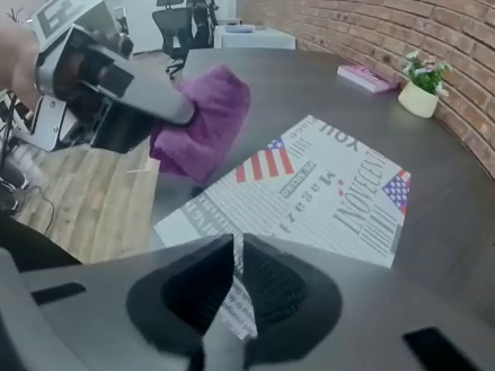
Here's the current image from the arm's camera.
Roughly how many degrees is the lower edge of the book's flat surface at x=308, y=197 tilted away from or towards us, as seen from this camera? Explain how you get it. Normal (right, down, forward): x=0.06, y=-0.55, z=-0.83
Result: Towards us by 32 deg
